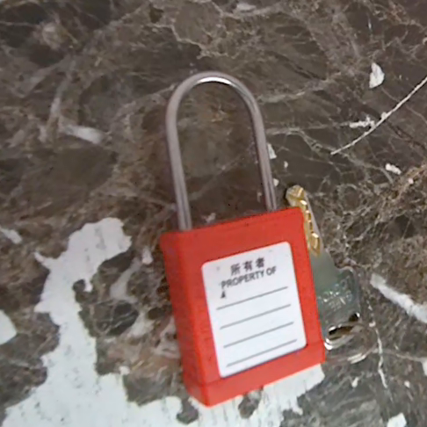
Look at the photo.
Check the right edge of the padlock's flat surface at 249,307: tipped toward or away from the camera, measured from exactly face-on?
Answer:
Away.
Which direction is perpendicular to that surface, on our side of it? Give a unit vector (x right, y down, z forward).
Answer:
[0.31, -0.01, -0.95]
